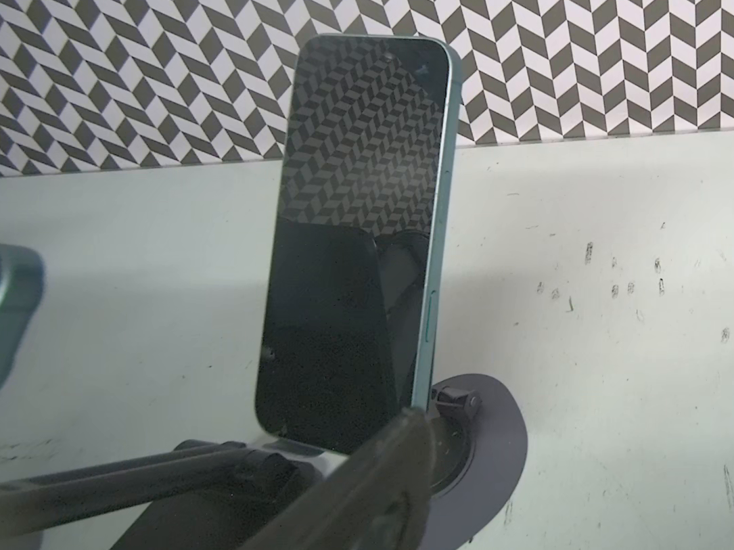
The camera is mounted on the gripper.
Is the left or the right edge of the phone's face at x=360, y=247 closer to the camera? The right edge.
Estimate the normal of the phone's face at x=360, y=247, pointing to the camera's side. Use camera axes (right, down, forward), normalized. [-0.66, 0.14, -0.74]
